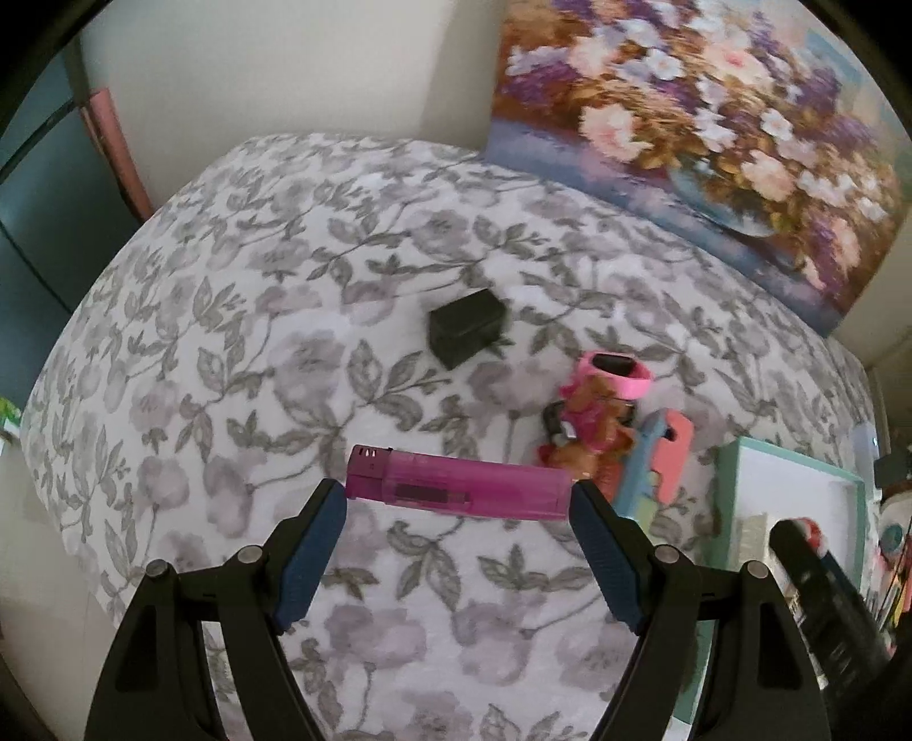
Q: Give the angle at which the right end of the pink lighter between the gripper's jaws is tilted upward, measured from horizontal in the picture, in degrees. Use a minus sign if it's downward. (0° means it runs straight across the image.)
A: -7
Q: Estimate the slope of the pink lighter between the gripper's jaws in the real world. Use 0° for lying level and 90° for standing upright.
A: 3°.
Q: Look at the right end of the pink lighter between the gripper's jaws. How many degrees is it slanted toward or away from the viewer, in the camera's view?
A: 4° away from the viewer.
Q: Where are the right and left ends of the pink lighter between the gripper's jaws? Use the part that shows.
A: column 570, row 498 and column 346, row 469
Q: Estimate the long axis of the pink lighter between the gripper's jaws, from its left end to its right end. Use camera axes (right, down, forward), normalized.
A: x=0.99, y=0.14, z=0.01
